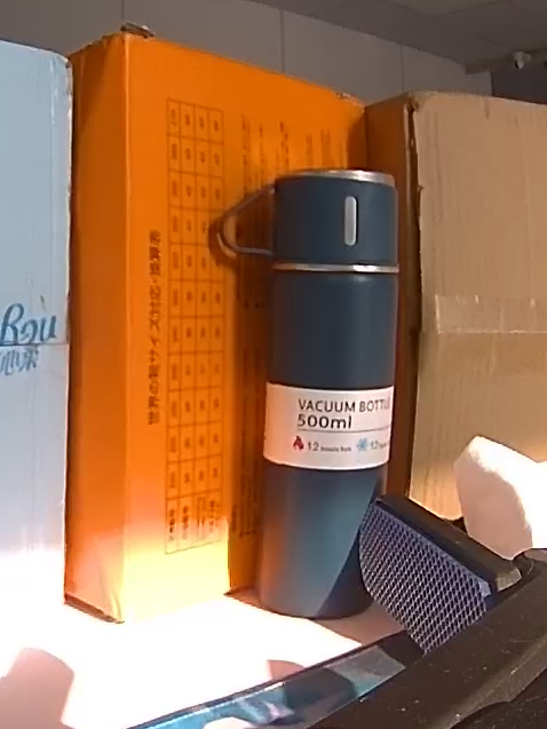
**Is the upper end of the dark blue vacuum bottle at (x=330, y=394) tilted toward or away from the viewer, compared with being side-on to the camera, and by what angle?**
7° toward

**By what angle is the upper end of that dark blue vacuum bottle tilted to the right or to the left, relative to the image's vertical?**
5° right

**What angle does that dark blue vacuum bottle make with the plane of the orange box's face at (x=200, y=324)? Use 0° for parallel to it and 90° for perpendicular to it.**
4°

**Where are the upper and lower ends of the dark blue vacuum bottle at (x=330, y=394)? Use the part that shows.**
(x=345, y=170) and (x=303, y=616)

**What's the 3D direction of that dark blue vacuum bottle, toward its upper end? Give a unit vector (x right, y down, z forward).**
(0.08, -0.99, -0.08)

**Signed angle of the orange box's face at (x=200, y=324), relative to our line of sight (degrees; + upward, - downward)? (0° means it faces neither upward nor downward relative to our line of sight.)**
-1

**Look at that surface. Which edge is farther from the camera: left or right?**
right

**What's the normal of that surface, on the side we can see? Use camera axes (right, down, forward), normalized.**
(0.75, 0.05, -0.66)

